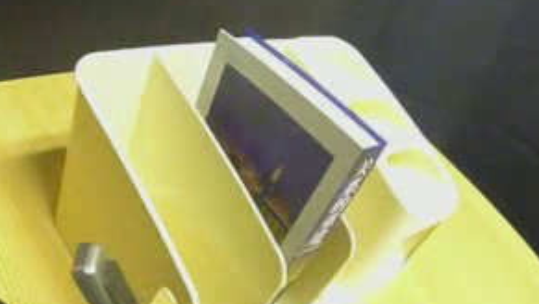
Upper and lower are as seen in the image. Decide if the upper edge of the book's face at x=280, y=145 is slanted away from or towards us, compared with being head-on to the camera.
towards
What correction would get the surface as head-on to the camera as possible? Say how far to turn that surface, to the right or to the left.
turn it right by 47°
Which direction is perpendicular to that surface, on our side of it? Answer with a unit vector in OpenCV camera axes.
x=-0.74, y=0.12, z=-0.66
